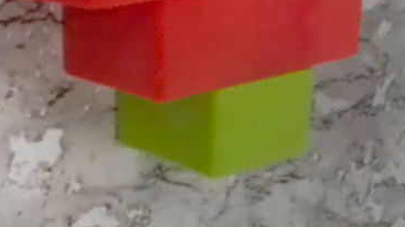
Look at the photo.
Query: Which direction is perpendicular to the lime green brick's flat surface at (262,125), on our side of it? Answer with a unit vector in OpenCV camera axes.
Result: [0.72, 0.25, -0.64]
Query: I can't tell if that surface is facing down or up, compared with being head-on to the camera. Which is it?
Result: down
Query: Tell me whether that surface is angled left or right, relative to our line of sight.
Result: right
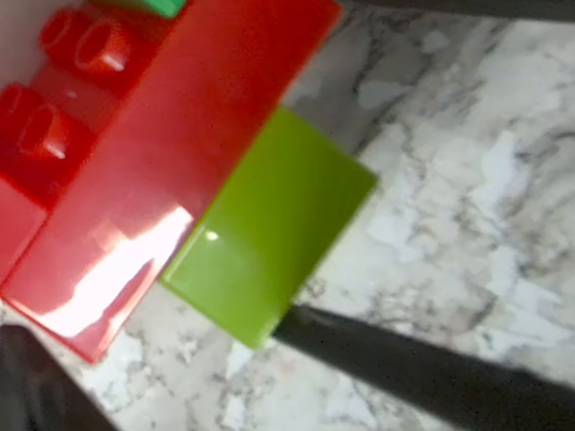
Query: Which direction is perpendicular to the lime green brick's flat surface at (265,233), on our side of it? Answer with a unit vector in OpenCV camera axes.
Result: [0.57, 0.36, -0.74]
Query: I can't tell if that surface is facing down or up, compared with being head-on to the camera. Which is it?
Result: down
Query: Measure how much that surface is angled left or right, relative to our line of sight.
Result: right by 37°
